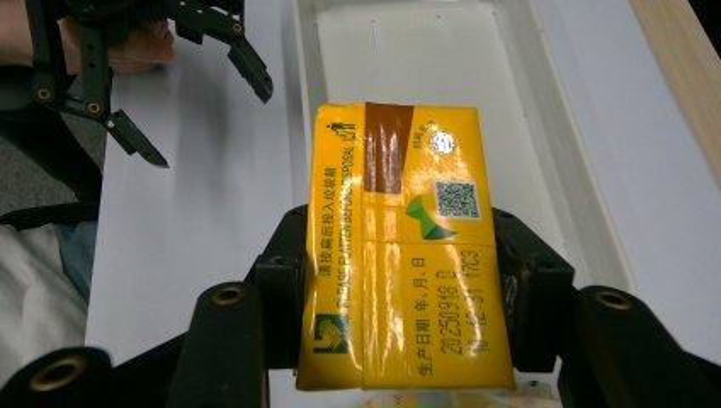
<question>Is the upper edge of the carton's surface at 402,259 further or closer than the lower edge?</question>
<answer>Further.</answer>
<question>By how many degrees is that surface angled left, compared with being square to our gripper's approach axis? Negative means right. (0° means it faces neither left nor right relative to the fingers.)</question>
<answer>1</answer>
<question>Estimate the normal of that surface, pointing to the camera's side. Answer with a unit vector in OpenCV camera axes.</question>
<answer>x=0.00, y=-0.33, z=-0.95</answer>
